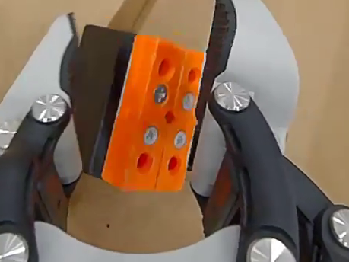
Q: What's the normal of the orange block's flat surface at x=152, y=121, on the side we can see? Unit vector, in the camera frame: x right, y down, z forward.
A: (0.55, 0.23, -0.80)
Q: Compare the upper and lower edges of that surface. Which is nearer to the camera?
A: Upper.
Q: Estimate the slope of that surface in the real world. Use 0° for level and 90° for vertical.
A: 30°.
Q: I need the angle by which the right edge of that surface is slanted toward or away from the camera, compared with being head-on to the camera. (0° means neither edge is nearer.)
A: 31° away.
